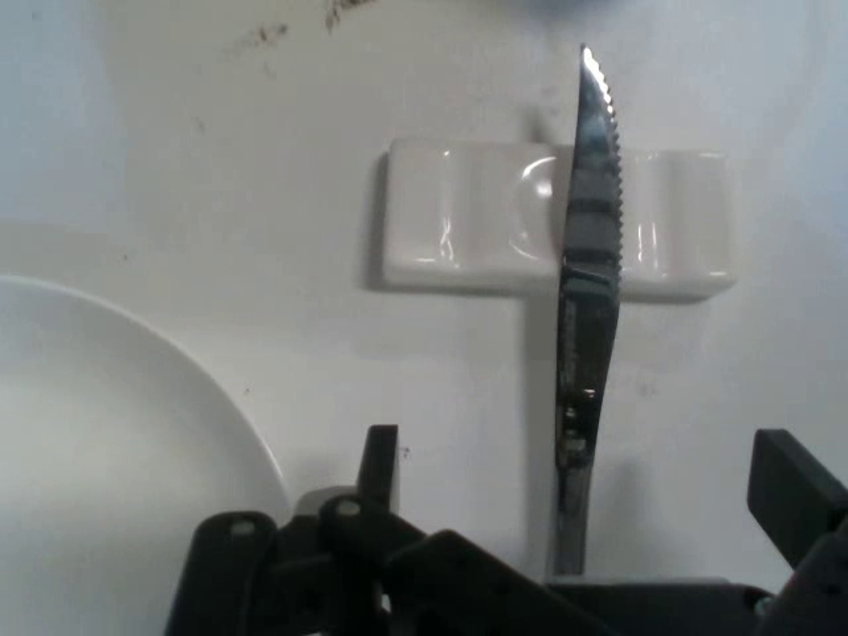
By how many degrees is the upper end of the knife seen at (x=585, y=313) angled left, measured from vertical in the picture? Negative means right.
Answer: -4
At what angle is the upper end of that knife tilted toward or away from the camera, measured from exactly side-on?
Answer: Away by 1°.
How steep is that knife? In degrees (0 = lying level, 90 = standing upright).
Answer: 8°.
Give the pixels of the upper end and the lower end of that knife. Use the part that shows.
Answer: (x=605, y=45) and (x=568, y=577)
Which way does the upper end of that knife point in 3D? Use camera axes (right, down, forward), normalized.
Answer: x=0.07, y=-1.00, z=0.00
